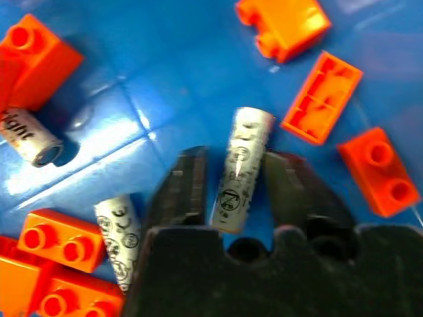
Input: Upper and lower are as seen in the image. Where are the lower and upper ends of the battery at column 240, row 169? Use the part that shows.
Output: column 224, row 231 and column 257, row 109
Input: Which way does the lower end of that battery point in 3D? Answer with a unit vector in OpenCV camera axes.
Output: [-0.22, 0.93, 0.28]
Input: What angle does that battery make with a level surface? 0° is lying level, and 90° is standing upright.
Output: 17 degrees
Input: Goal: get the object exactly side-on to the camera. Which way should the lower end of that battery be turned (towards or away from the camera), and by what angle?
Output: Turn it 18 degrees towards the camera
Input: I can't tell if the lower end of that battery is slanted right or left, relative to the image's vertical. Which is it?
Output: Left
